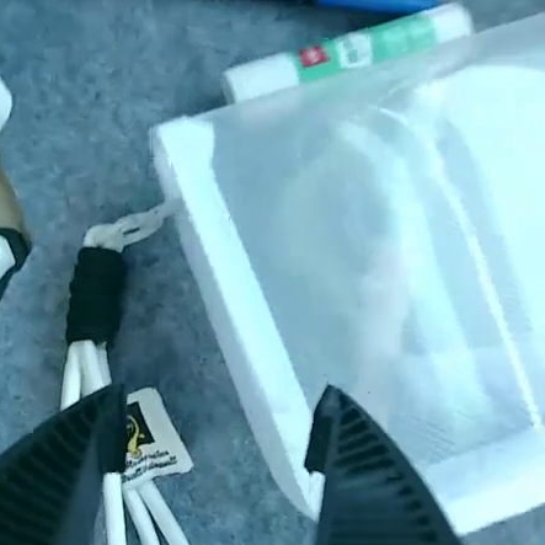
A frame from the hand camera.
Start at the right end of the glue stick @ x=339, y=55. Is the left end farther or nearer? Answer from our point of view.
Nearer.
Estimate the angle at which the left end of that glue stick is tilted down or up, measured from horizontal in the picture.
Down by 15°.
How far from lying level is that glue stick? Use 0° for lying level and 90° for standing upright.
2°.
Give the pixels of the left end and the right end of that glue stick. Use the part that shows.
x=223, y=88 and x=471, y=19
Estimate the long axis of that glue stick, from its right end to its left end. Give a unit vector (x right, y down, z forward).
[-0.93, 0.28, -0.24]
